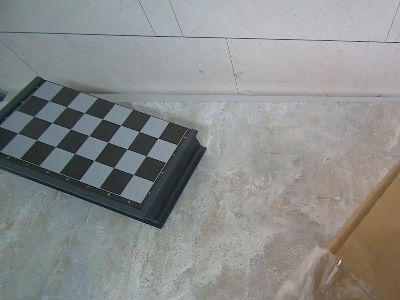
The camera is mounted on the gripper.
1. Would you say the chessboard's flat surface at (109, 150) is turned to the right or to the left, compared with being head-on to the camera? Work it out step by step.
Normal (right, down, forward): x=-0.32, y=-0.56, z=-0.76
Result: To the left
